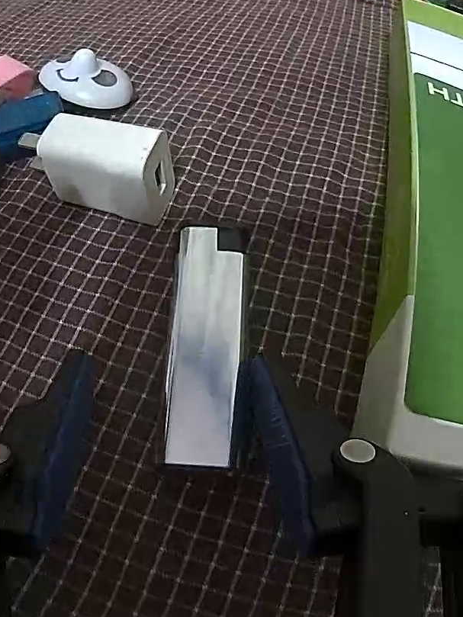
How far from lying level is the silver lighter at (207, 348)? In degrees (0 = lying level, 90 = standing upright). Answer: 2°.
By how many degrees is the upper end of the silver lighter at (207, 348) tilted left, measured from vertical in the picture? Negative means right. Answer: -2
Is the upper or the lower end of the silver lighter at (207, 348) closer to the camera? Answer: Lower.
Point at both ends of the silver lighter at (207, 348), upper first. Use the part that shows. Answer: (210, 227) and (202, 468)
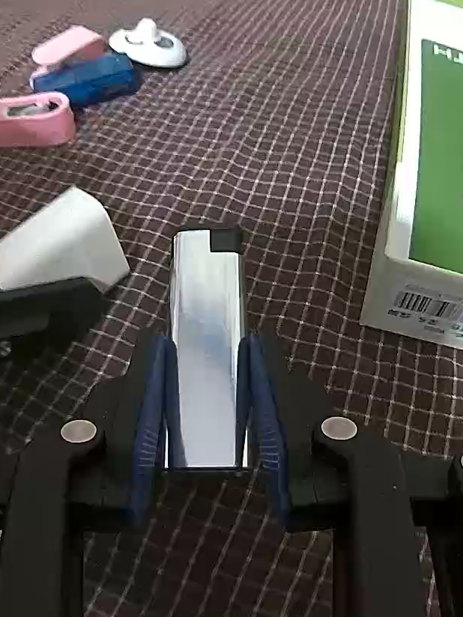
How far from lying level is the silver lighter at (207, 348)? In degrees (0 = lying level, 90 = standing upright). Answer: 2°.
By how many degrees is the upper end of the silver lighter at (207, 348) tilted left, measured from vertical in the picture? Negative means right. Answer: 0
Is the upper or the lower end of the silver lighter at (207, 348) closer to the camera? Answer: Lower.
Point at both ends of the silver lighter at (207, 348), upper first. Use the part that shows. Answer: (207, 227) and (207, 469)
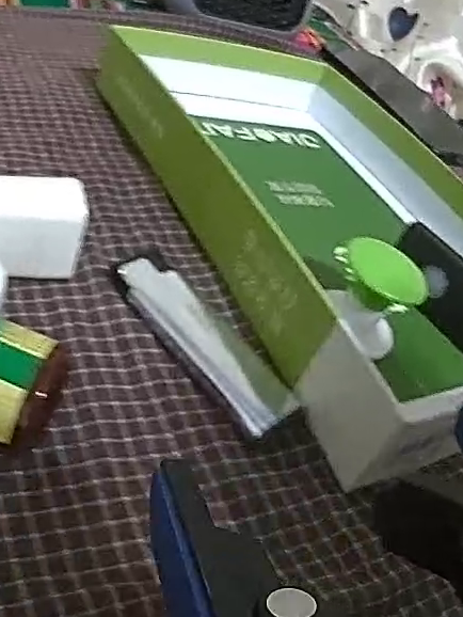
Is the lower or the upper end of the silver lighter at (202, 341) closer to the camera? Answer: Lower.
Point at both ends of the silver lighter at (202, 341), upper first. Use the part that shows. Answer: (126, 258) and (277, 426)
